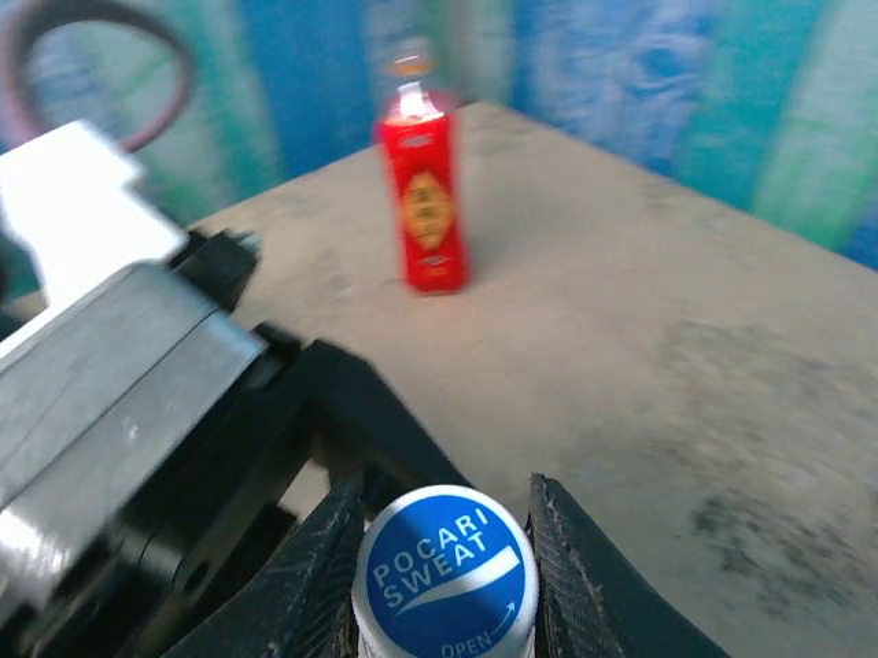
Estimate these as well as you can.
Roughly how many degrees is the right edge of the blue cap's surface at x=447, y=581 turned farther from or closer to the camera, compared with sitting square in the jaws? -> Farther from the camera by 2°.
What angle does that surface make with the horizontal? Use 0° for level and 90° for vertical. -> 9°.
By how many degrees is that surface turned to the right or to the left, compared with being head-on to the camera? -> To the right by 2°.
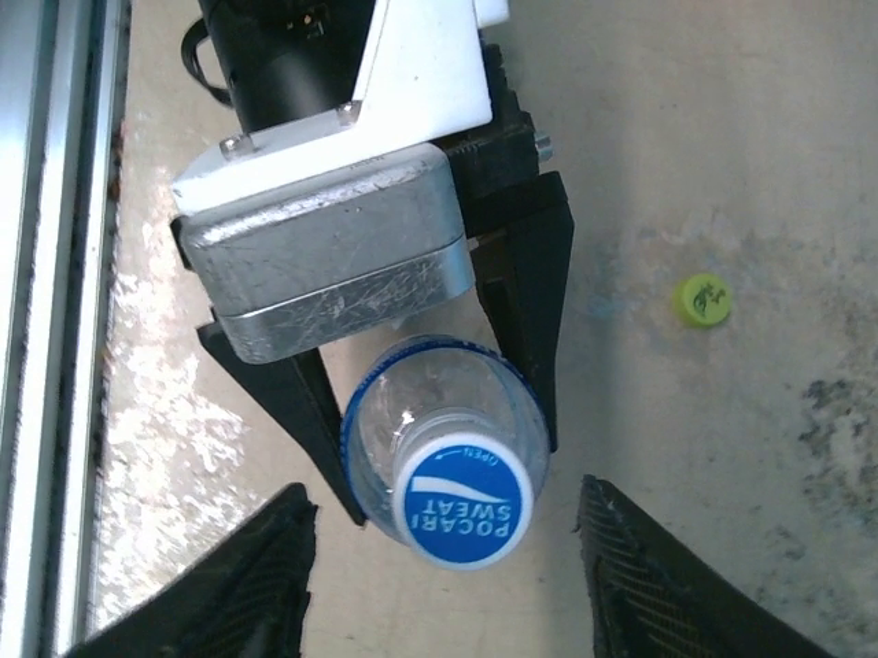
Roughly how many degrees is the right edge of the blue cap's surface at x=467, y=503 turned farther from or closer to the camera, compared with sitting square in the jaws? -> Farther from the camera by 2°.
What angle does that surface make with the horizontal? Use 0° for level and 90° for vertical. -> 15°.
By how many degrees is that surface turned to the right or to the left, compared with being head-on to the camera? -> To the right by 4°.
